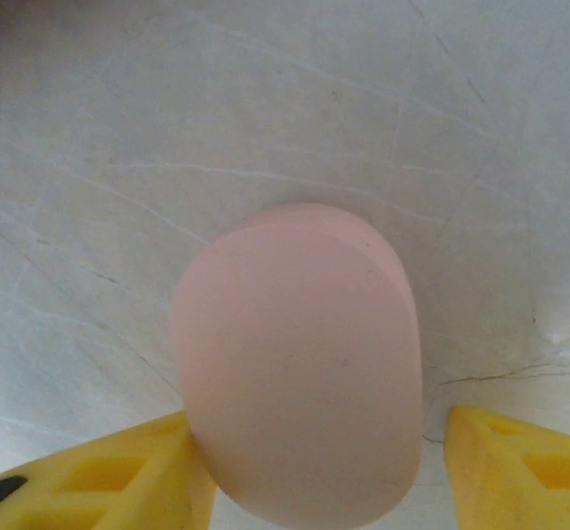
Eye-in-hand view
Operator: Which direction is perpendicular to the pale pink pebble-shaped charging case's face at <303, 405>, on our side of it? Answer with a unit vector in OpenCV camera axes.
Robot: [-0.19, 0.34, -0.92]
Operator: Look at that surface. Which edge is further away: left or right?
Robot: The left edge
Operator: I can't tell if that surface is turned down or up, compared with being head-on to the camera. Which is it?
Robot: Down
